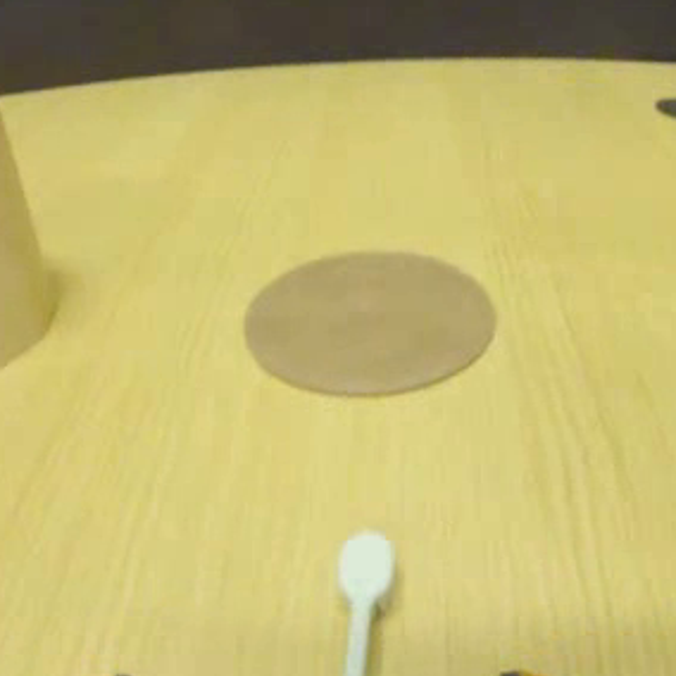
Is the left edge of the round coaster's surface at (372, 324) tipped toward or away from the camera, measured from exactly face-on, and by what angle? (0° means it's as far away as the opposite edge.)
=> 3 deg away from the camera
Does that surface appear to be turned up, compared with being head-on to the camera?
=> Yes
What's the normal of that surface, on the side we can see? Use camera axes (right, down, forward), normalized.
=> x=-0.06, y=-0.79, z=-0.62
